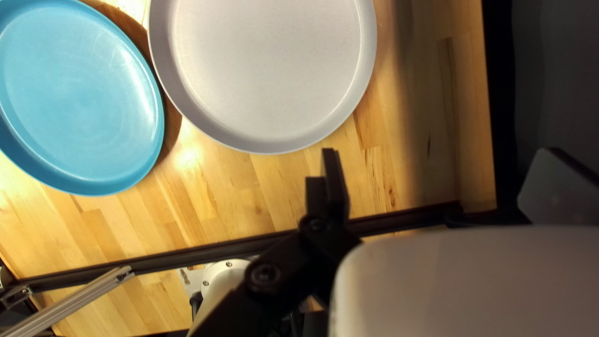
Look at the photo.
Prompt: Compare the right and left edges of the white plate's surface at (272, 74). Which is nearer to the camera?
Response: right

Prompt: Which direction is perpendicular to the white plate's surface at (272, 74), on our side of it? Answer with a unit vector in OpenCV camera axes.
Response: x=-0.09, y=0.37, z=-0.92

